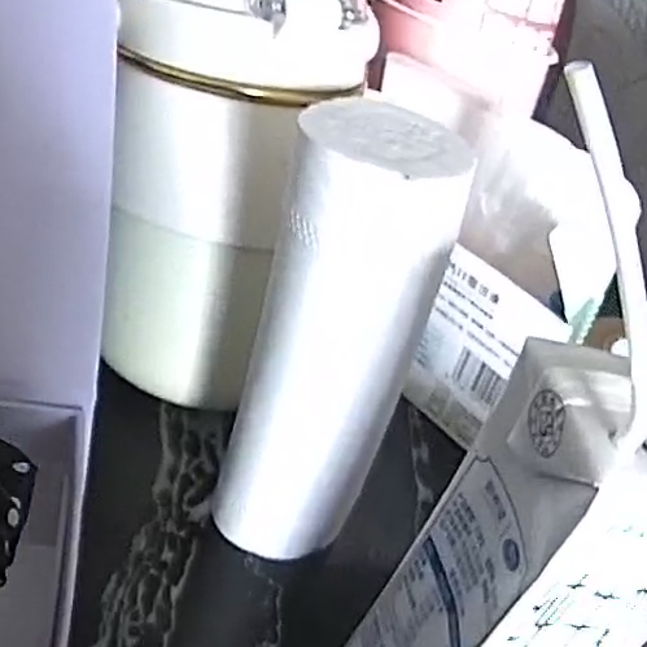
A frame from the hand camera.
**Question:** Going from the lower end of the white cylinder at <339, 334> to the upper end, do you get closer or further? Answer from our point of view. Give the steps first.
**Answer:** Ends: upper <400, 107>; lower <256, 555>
Axis, lower to upper (right, down, forward): (0.27, -0.79, -0.55)
Result: closer

